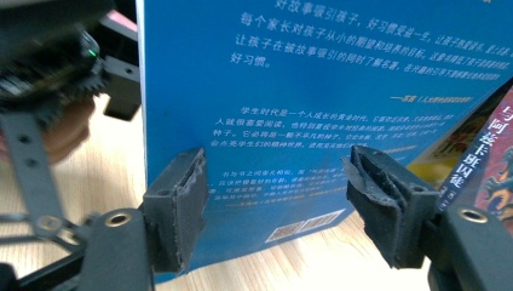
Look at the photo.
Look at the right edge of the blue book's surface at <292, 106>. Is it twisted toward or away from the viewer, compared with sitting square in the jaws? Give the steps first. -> Normal (right, down, forward): (0.31, 0.71, -0.63)
Line between the fingertips: (1.00, 0.01, 0.01)
Result: Away.
